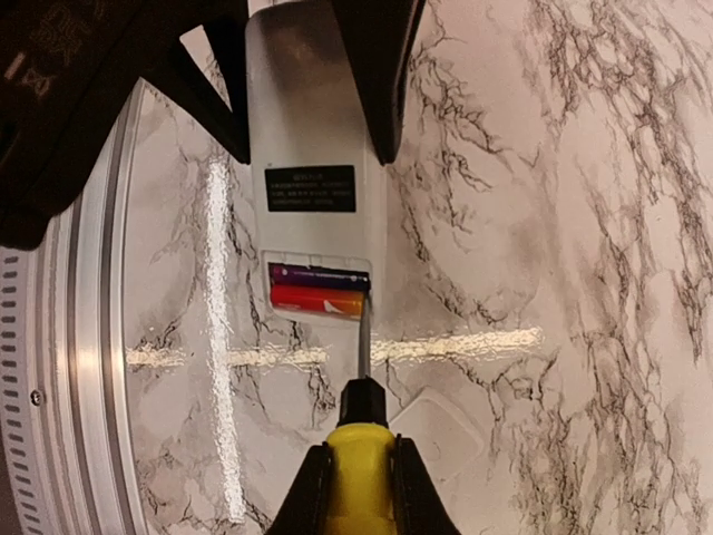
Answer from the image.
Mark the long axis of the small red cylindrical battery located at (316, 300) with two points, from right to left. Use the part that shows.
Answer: (362, 304) and (270, 296)
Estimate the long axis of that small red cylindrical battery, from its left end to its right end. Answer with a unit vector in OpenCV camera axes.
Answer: [0.95, 0.05, -0.32]
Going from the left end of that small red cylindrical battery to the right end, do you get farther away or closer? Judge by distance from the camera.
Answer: Closer
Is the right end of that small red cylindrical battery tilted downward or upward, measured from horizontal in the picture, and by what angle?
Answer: 5 degrees downward
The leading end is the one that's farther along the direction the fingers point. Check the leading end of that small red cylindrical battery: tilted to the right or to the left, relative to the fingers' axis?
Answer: To the left
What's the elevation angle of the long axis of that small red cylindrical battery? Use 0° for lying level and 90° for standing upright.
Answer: 19 degrees
